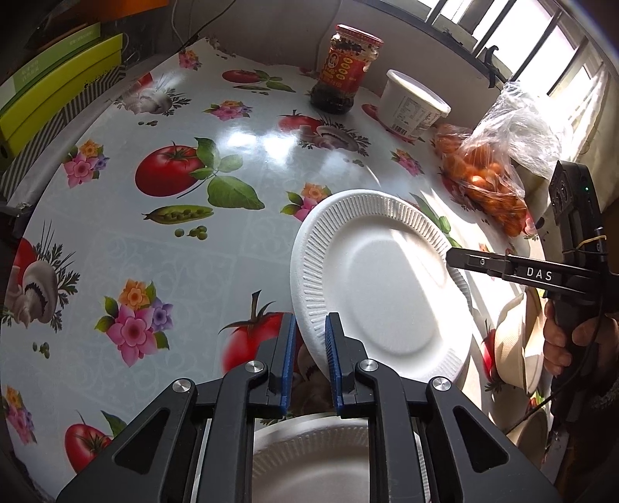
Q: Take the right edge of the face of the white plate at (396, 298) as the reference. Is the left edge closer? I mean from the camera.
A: Yes.
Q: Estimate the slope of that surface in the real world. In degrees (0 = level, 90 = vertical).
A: 3 degrees.
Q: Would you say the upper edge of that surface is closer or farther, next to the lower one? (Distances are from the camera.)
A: Farther.
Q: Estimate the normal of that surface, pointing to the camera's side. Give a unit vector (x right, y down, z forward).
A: x=0.33, y=-0.42, z=-0.84
